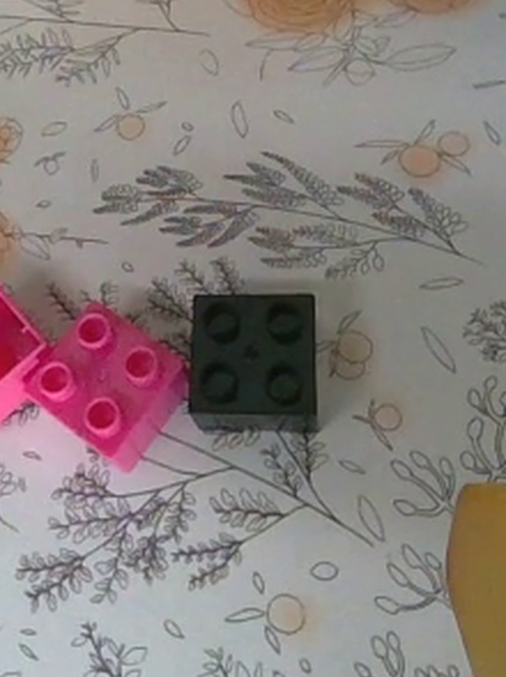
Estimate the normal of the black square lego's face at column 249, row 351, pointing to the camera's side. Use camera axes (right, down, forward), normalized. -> (0.00, -0.23, -0.97)
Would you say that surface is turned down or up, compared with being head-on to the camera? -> Up.
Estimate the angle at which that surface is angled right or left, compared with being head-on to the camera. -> 0 degrees.
